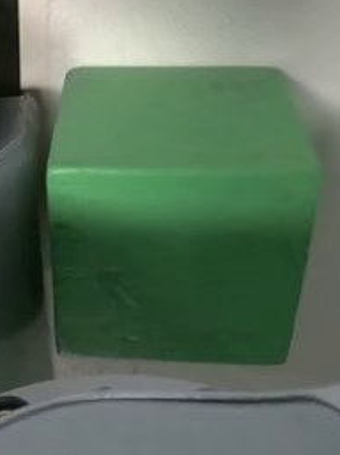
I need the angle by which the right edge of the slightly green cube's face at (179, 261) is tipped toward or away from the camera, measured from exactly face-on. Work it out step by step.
Normal (right, down, forward): [0.06, 0.55, -0.83]
Result: Away by 5°.
